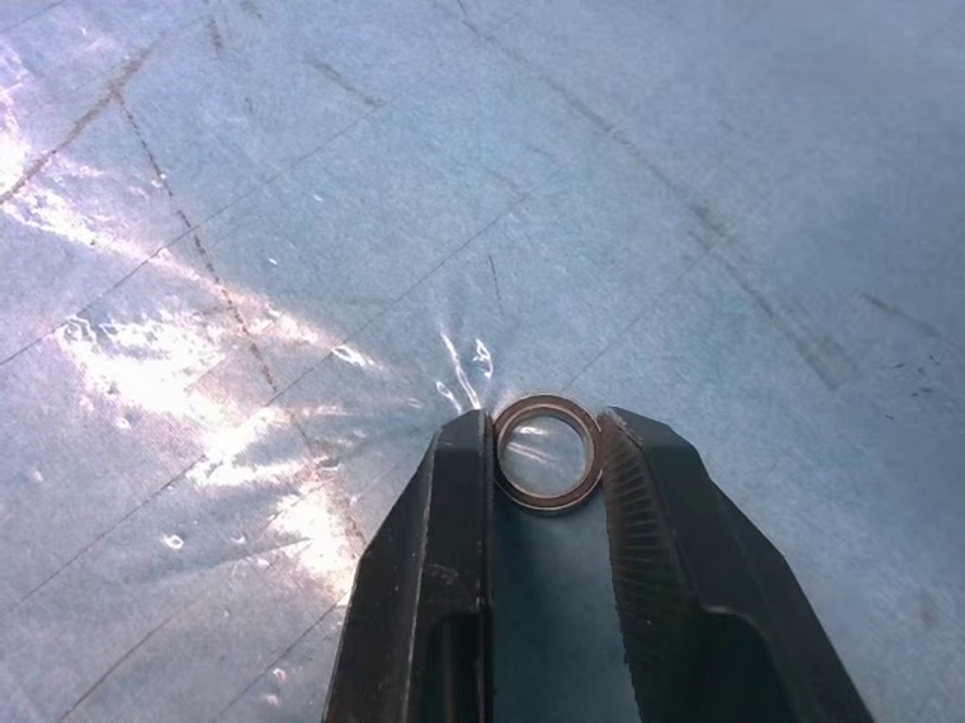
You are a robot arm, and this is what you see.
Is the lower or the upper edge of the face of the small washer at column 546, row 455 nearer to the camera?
the lower edge

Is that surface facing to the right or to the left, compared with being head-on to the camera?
to the right

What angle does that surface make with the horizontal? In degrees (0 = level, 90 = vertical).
2 degrees

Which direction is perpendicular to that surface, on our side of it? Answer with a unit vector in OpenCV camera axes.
x=0.11, y=-0.36, z=-0.92

